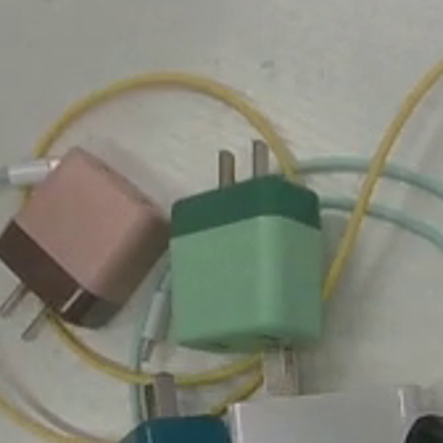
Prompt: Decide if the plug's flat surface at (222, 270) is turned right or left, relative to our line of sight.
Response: left

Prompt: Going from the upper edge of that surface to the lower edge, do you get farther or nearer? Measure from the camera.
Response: nearer

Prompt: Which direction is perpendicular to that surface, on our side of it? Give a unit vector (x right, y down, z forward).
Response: x=-0.62, y=-0.20, z=-0.76

